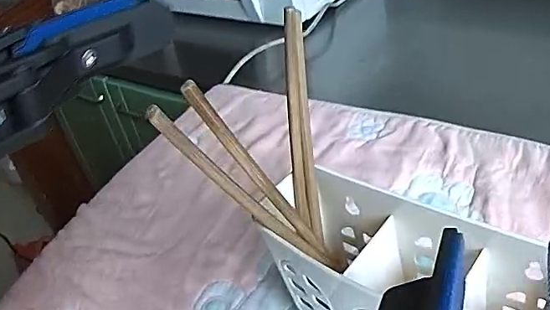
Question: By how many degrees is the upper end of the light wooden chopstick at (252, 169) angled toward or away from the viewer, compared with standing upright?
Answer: 5 degrees toward

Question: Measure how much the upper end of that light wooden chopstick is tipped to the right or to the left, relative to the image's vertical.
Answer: 39 degrees left

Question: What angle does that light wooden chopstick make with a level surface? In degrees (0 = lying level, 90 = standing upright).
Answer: 72 degrees

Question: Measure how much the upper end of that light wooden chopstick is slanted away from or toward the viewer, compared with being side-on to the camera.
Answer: 41 degrees toward

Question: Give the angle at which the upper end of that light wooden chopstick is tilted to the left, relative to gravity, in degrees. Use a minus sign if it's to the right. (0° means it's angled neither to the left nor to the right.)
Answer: 17

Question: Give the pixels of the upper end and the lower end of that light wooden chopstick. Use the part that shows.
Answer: (185, 82) and (323, 251)

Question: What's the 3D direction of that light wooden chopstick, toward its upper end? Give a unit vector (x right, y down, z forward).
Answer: [-0.47, -0.61, -0.64]

